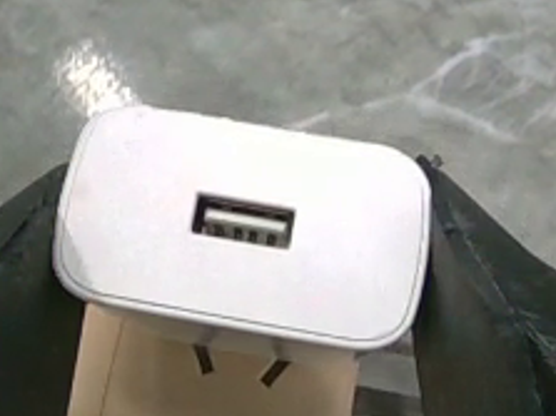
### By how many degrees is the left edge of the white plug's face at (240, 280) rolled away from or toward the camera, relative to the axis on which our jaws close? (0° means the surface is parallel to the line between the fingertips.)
2° toward the camera.

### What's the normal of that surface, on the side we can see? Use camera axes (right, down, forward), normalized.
[0.02, -0.15, -0.99]

